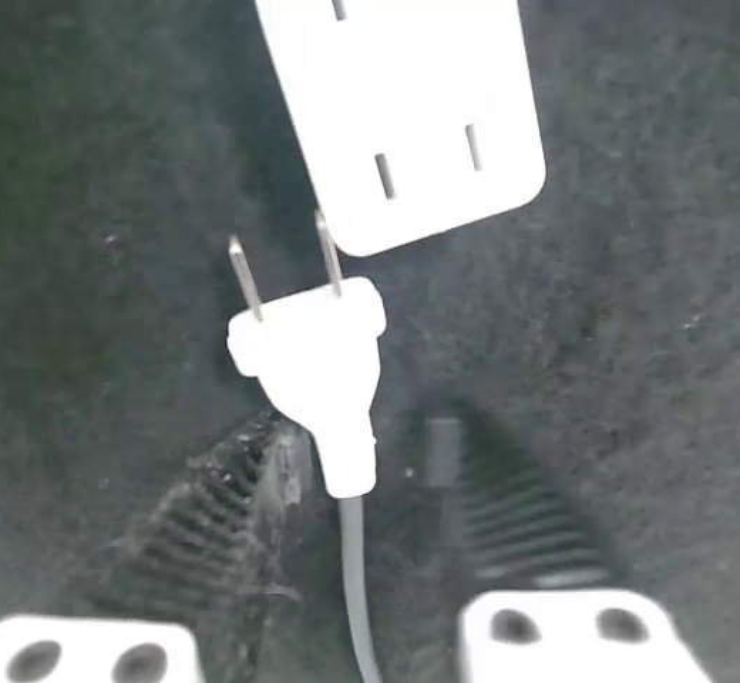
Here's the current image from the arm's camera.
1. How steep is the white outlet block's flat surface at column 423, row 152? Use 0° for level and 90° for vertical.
9°
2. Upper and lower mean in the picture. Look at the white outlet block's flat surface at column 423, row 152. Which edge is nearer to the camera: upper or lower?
the upper edge
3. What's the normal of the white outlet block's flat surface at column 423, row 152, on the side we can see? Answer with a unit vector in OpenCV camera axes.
(-0.07, 0.43, -0.90)
